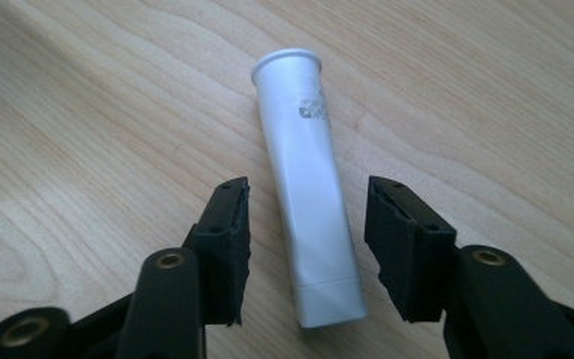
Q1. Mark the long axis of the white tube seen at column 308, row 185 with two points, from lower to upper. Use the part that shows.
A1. column 337, row 323 and column 279, row 50

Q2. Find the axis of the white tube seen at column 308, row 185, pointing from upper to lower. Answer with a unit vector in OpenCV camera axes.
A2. x=0.19, y=0.96, z=-0.22

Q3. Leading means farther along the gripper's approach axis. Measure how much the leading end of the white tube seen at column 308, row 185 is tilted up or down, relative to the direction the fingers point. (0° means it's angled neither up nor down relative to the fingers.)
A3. 59 degrees up

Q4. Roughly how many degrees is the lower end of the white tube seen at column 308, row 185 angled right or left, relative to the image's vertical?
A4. 12 degrees right

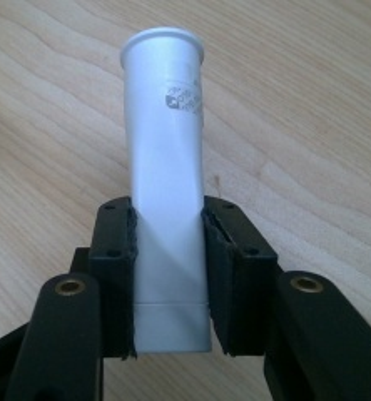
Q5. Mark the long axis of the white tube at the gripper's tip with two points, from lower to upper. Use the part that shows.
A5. column 172, row 351 and column 162, row 28

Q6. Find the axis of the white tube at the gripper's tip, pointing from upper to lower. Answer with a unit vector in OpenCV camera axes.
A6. x=0.03, y=1.00, z=-0.01

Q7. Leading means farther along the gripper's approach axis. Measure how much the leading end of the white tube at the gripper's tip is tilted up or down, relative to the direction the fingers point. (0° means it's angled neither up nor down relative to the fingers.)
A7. 72 degrees up

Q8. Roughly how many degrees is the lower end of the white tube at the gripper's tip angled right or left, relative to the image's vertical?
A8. 2 degrees right

